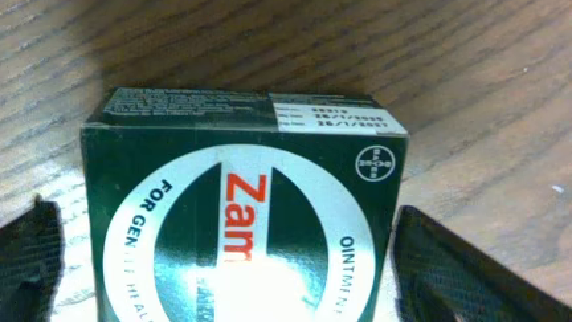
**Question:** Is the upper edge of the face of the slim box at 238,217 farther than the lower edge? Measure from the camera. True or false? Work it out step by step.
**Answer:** Normal (right, down, forward): (0.17, 0.40, -0.90)
Result: False.

